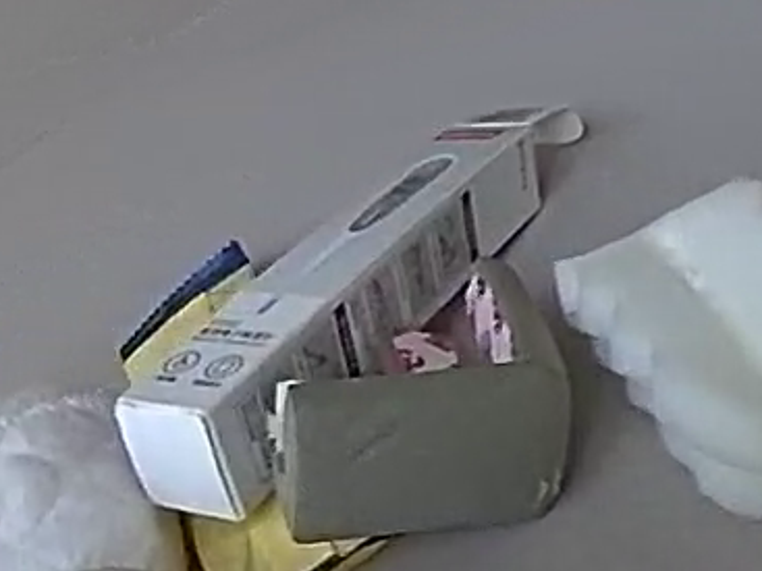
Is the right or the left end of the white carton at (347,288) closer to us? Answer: the left end
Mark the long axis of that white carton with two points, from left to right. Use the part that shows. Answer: (138,481) and (570,108)
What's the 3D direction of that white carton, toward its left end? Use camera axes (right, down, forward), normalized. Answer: [-0.55, 0.46, -0.70]
